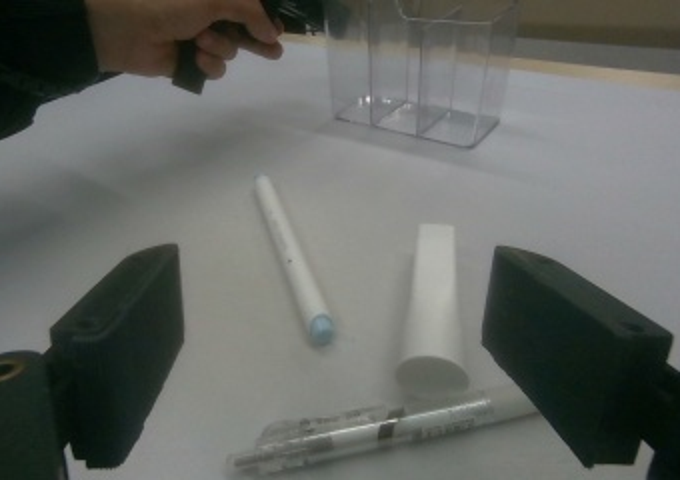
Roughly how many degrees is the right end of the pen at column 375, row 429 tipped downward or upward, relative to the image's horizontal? Up by 10°
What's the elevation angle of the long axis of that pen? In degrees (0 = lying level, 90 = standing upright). 4°
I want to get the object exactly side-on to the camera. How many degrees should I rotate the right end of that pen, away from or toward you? Turn it toward me by 3°
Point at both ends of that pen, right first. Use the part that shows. column 533, row 400 and column 225, row 456
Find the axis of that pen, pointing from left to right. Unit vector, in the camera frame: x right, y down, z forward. [0.98, -0.20, 0.06]
